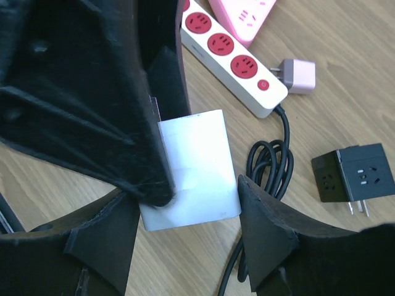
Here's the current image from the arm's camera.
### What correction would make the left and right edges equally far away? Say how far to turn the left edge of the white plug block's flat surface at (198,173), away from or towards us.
Turn it towards us by 3 degrees

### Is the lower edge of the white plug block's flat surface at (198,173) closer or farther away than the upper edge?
Farther away

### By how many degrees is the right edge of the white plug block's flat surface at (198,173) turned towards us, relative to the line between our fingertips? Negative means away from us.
3

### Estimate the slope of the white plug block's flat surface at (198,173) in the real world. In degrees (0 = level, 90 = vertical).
19 degrees

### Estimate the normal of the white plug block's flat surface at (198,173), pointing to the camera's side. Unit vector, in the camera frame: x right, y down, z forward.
x=-0.06, y=0.09, z=-0.99

